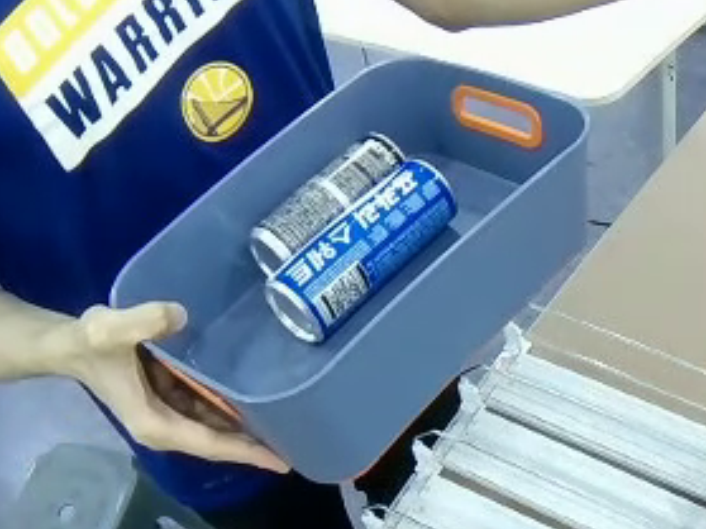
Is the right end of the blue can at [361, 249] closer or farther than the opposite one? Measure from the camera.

farther

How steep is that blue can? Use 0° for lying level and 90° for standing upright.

0°

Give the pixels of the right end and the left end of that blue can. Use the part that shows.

[442, 177] and [283, 323]

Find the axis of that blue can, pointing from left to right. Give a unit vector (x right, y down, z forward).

x=0.69, y=-0.64, z=0.36

